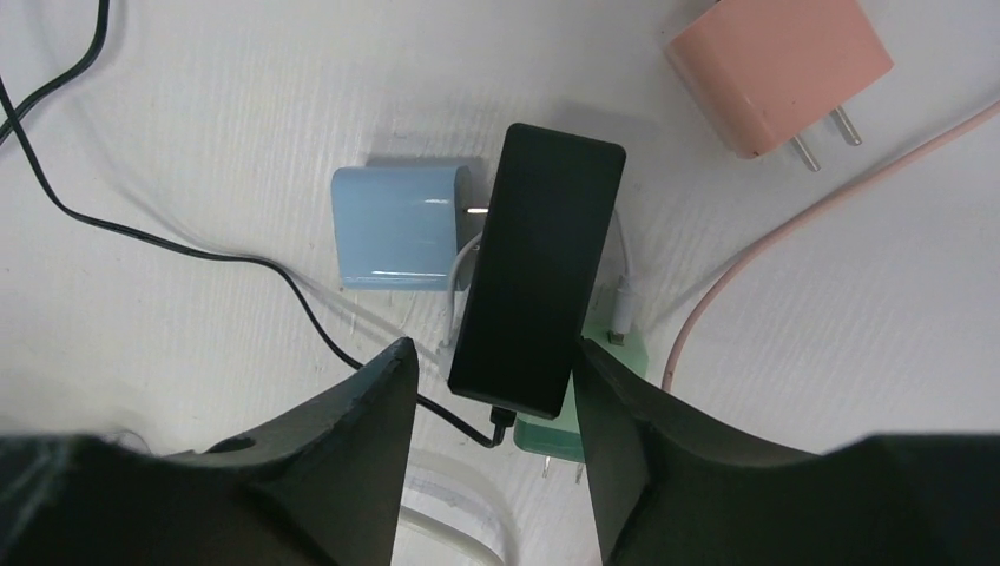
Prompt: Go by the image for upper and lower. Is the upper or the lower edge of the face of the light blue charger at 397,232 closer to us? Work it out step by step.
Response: Normal (right, down, forward): (-0.12, 0.24, -0.96)
Result: Upper

